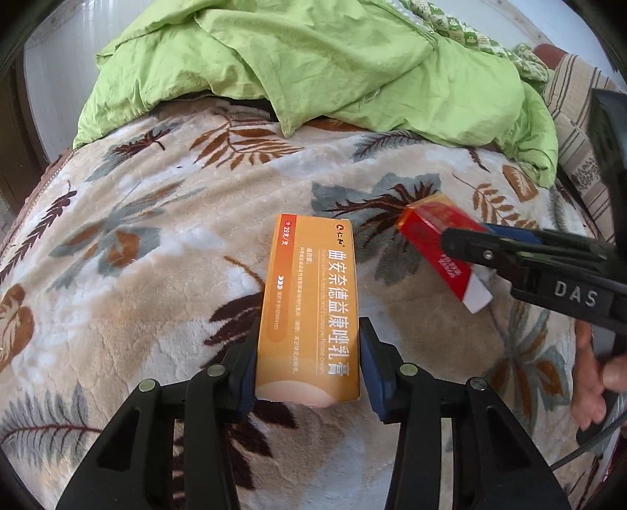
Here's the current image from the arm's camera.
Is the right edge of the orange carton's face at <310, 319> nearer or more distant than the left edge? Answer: more distant
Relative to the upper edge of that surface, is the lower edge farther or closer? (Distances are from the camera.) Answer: closer
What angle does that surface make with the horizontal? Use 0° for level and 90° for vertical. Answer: 3°
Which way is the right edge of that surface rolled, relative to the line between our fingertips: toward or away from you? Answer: away
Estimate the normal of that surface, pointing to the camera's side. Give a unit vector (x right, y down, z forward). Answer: (0.16, -0.58, -0.80)
